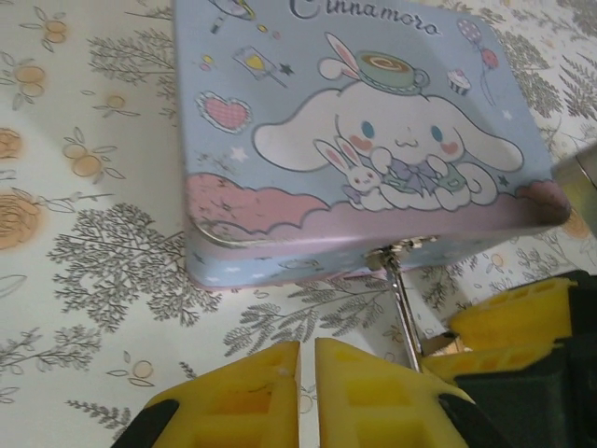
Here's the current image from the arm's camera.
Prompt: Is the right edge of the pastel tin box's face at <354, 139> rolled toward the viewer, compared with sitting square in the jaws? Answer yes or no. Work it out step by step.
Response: Normal (right, down, forward): [0.28, -0.36, -0.89]
Line between the fingertips: [1.00, -0.02, -0.02]
Result: No

